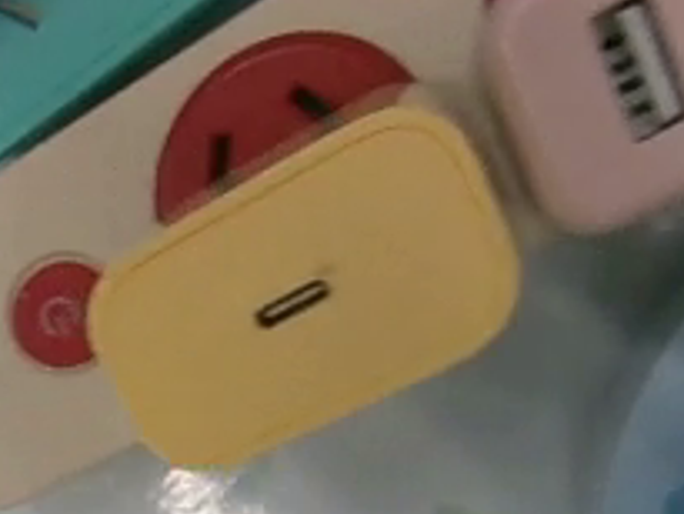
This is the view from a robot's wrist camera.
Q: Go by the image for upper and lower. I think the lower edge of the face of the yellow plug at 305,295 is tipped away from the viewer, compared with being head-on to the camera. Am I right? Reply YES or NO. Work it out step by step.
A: Normal (right, down, forward): x=-0.05, y=0.16, z=-0.99
Result: YES
